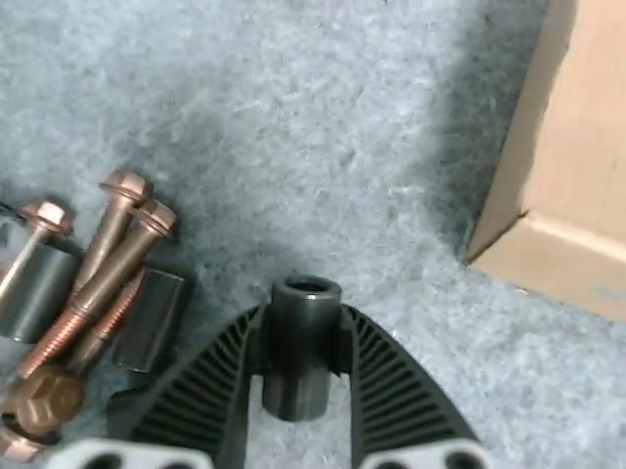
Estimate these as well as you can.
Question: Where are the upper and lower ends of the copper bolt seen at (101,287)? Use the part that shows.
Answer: (168,208) and (24,378)

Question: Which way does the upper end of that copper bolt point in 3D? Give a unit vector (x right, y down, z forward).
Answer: (0.57, -0.79, 0.24)

